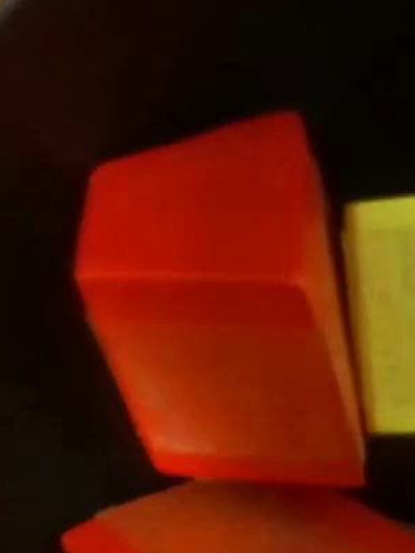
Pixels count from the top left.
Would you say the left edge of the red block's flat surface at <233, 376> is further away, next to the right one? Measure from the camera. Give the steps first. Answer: Normal (right, down, forward): [-0.31, 0.40, -0.86]
Result: Yep
